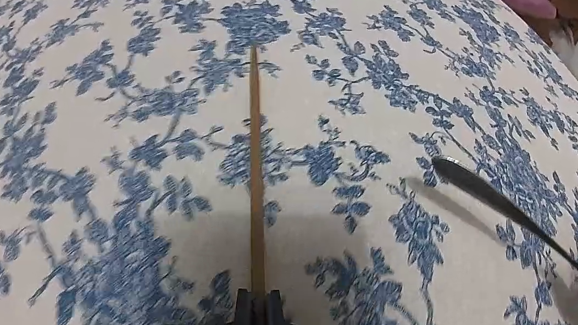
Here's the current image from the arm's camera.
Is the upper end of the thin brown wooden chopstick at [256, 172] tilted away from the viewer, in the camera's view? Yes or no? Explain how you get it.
Ends: upper [253, 45]; lower [259, 300]
Axis, lower to upper (right, down, forward): [-0.07, -0.83, 0.56]
Result: Yes.

